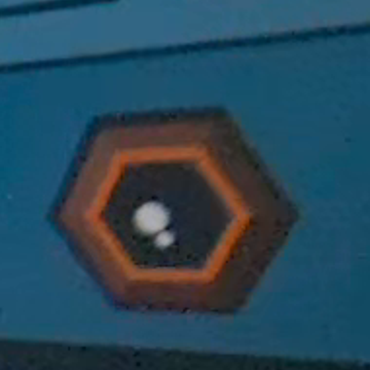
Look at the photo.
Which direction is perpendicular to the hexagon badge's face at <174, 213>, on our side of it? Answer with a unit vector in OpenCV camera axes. [-0.59, 0.49, -0.64]
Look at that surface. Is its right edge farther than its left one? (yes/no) no
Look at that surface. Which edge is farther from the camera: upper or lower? the lower edge
